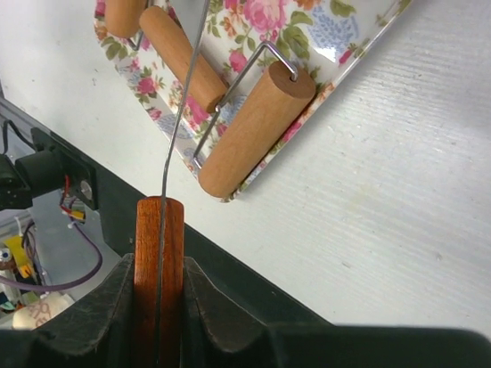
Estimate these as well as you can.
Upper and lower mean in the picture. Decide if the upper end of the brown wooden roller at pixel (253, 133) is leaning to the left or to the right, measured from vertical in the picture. Right
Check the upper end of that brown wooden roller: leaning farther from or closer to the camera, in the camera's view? Closer
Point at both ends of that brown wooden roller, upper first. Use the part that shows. (301, 67) and (209, 194)
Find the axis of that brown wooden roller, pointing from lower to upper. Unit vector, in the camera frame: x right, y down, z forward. x=0.45, y=-0.55, z=-0.70
